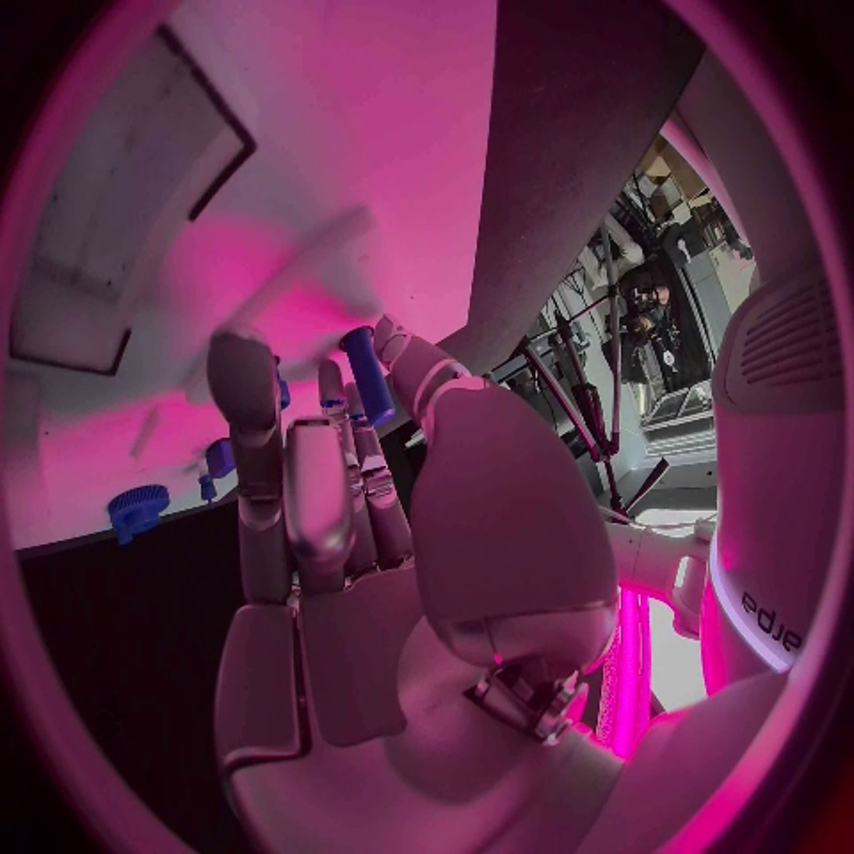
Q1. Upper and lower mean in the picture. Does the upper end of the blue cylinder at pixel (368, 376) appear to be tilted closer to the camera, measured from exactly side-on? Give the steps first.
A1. Ends: upper (353, 331); lower (383, 421)
Axis, lower to upper (right, down, forward): [-0.41, -0.91, 0.10]
Result: nope

